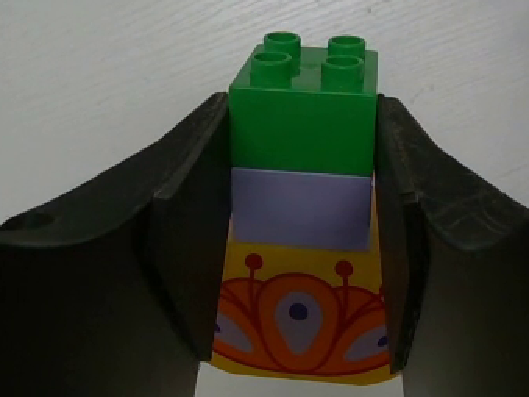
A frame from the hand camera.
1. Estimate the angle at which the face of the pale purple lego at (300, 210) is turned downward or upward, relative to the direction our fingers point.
38 degrees upward.
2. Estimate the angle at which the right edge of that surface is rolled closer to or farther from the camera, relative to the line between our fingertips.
2 degrees closer to the camera.
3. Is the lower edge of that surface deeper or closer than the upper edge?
Deeper.
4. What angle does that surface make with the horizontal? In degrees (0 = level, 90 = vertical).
18 degrees.
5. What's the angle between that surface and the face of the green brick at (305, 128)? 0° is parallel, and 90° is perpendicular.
3 degrees.
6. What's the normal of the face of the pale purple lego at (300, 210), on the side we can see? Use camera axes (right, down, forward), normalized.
x=-0.14, y=0.45, z=-0.88
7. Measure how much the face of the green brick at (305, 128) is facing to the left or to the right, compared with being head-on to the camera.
7 degrees to the left.
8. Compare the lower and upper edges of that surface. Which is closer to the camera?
The upper edge.
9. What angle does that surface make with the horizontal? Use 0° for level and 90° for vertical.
21 degrees.
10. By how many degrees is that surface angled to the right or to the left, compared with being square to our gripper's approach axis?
4 degrees to the left.
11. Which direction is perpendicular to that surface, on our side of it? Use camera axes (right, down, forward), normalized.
x=-0.16, y=0.49, z=-0.86
